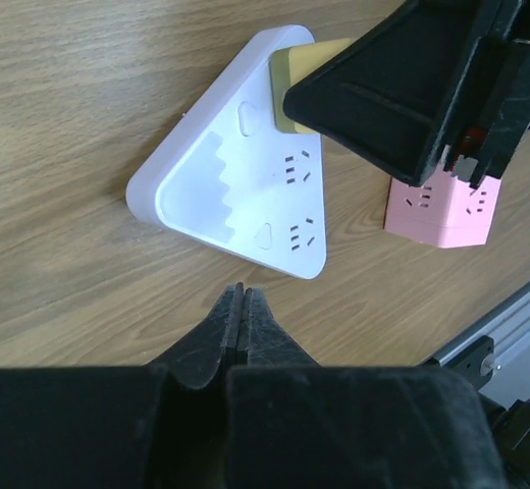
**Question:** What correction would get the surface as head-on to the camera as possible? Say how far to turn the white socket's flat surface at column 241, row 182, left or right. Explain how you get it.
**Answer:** Normal (right, down, forward): (0.65, 0.21, -0.73)
Result: turn it 37° left

